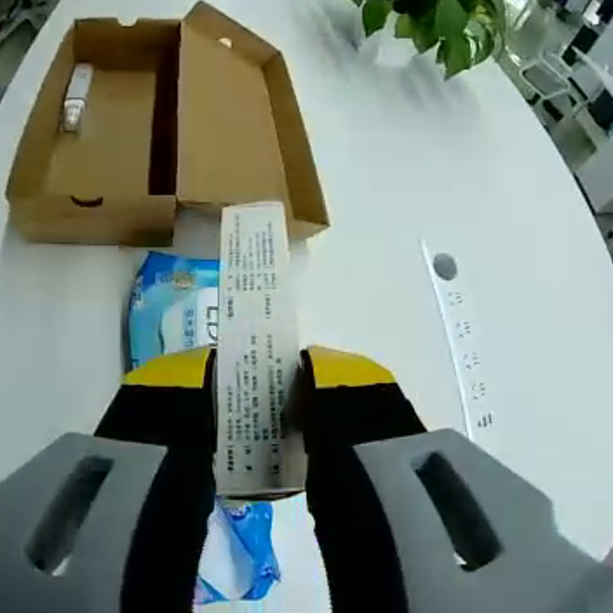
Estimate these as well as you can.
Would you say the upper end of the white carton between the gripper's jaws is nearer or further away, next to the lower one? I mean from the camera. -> Further away.
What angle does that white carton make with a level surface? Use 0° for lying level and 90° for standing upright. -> 11 degrees.
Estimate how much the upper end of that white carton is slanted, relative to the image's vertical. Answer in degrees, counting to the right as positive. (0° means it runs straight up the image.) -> 0
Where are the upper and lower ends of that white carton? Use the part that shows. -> column 254, row 203 and column 256, row 498
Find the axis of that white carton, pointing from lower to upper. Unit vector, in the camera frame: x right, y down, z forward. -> x=-0.09, y=-0.88, z=0.47
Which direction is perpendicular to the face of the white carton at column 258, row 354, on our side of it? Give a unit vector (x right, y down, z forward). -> x=0.08, y=-0.48, z=-0.88
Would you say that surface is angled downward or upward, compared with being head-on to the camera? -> Upward.
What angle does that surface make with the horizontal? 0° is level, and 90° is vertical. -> 18 degrees.
